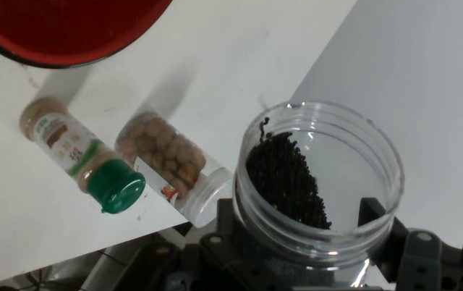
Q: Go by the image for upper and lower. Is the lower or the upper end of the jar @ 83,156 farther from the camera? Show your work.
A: Ends: lower 131,205; upper 31,103
Axis, upper to lower (right, down, forward): [0.71, 0.62, -0.34]
Result: the upper end
